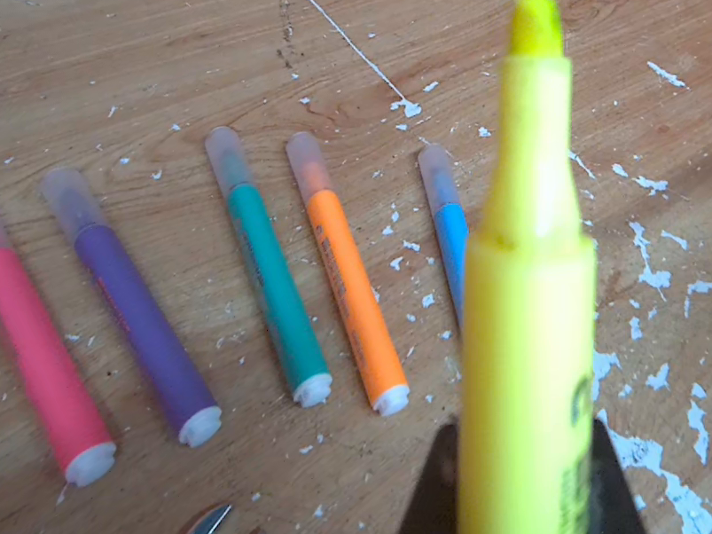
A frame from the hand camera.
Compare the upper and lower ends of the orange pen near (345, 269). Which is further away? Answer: The upper end.
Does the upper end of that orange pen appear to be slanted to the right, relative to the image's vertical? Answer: No.
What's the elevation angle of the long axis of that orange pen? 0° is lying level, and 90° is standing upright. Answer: 0°.
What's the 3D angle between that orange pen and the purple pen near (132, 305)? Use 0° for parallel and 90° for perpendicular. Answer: 17°.
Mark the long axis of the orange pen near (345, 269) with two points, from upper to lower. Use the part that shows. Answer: (299, 133) and (394, 413)
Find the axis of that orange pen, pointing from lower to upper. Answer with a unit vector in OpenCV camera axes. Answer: (-0.33, -0.84, 0.44)
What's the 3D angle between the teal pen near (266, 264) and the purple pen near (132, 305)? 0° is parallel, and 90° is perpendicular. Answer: 13°.
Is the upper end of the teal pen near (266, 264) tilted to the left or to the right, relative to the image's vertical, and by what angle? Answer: 20° to the left.
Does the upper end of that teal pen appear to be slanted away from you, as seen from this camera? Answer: Yes.
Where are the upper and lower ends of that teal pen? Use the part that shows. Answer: (216, 128) and (316, 405)
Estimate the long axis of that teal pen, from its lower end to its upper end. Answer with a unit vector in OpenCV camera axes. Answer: (-0.40, -0.81, 0.43)
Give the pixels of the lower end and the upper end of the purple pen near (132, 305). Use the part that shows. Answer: (208, 439) and (55, 169)
